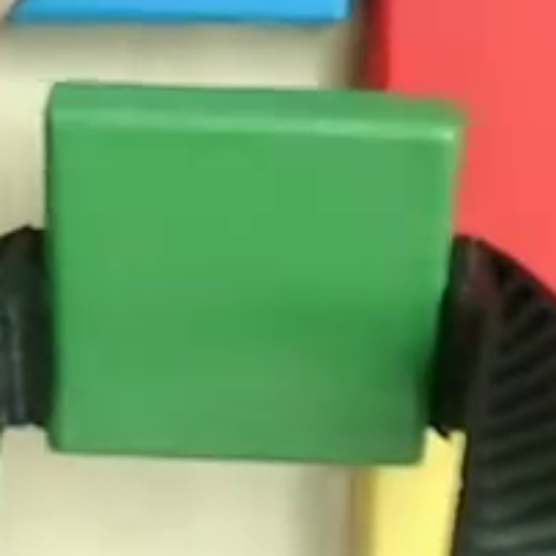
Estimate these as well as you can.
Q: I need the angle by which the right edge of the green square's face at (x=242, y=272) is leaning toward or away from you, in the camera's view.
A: 0°.
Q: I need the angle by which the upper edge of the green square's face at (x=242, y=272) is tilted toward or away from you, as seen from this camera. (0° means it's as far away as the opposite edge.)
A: Toward me by 27°.
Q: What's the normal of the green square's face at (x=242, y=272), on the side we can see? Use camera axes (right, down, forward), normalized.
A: x=0.02, y=0.45, z=-0.89
